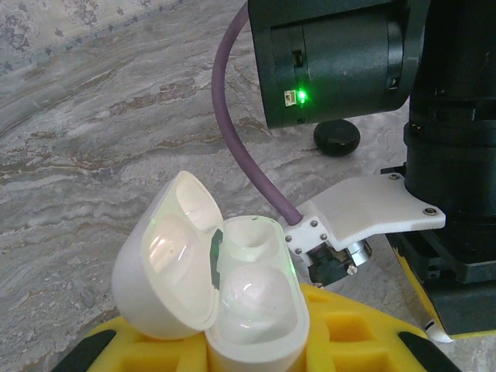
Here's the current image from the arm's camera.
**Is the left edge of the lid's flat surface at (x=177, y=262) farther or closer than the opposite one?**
Closer

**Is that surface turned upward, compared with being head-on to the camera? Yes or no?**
Yes

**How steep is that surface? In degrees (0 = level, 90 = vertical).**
50°

